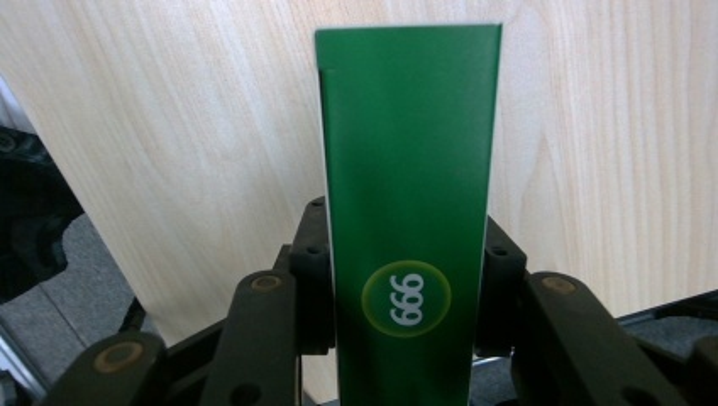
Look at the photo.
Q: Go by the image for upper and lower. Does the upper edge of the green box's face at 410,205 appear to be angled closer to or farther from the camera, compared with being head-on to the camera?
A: closer to the camera
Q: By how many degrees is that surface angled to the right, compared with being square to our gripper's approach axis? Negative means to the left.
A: 0
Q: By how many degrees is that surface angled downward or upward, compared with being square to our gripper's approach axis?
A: 2 deg downward
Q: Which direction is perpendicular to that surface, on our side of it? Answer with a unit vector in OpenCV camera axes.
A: [0.01, 0.34, -0.94]
